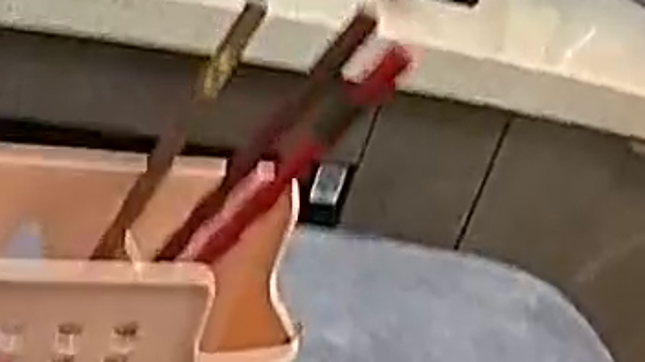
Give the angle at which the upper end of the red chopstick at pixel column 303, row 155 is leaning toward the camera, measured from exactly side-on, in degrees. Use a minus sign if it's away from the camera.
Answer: 16
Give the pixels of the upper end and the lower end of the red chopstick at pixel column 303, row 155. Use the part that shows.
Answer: column 405, row 50 and column 199, row 259
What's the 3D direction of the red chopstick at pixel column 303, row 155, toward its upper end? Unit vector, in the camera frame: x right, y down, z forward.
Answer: [0.69, -0.67, -0.28]
